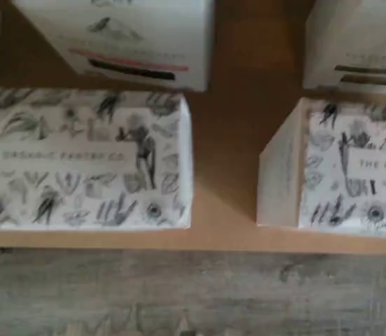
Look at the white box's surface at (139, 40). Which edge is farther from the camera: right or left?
the left edge
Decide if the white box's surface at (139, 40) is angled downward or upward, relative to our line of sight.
downward
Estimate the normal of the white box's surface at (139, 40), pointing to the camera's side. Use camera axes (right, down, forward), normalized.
(-0.12, 0.98, -0.15)
